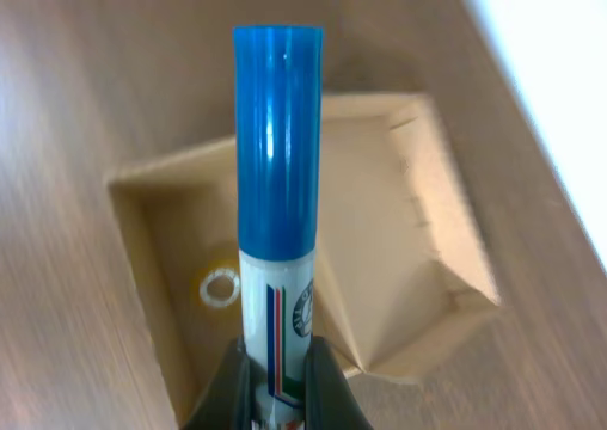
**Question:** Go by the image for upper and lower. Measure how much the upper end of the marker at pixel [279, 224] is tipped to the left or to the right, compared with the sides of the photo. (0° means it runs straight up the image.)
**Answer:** 0 degrees

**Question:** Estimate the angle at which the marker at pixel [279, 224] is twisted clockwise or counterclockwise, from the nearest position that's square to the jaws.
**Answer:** 0 degrees

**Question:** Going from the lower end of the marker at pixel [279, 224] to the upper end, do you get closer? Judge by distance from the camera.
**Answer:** Yep

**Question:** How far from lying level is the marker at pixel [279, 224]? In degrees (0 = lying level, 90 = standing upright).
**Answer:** 26 degrees

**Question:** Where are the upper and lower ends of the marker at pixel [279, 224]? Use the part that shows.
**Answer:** [279, 26] and [278, 428]

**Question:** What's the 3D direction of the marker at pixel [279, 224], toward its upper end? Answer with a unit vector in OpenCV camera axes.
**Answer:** x=0.02, y=-0.94, z=-0.33

